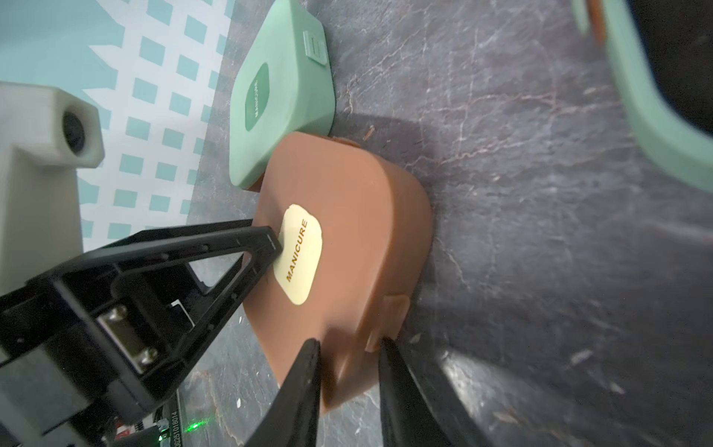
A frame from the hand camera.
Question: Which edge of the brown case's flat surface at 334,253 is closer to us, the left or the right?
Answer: Right.

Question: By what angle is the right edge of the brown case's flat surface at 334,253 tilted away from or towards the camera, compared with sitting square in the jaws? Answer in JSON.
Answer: {"direction": "towards", "degrees": 45}

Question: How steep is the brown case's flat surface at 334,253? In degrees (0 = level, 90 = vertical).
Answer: 1 degree.

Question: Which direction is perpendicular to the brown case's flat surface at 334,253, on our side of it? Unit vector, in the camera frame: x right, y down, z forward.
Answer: (-0.70, -0.13, -0.70)

